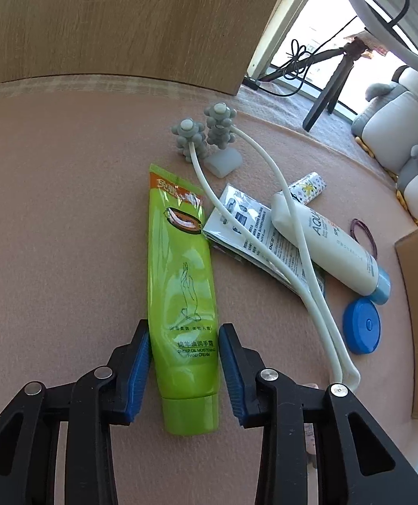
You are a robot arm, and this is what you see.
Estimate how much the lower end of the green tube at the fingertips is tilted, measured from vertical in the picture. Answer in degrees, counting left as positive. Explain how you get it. Ends: lower (192, 435); upper (173, 163)
Result: -4
